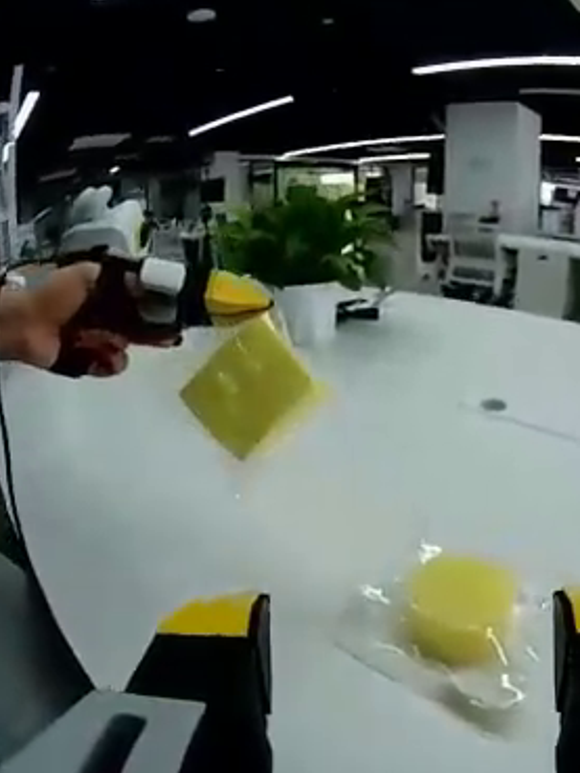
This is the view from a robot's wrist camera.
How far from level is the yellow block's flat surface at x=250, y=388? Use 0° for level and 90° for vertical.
56°
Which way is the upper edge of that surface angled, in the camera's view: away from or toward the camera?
away
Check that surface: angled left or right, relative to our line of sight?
left
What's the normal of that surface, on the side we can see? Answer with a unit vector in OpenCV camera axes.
(-0.17, -0.16, -0.97)
